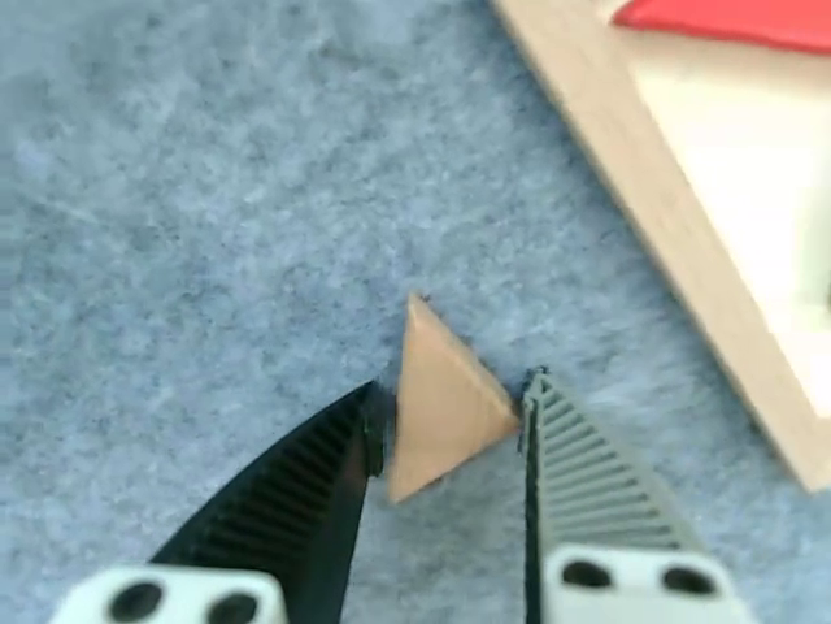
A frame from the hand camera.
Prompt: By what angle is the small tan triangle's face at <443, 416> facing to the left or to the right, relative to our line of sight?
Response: 4 deg to the right

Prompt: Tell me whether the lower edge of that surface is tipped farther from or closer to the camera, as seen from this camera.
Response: farther from the camera

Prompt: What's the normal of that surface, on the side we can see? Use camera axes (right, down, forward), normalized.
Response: x=0.02, y=0.48, z=-0.88

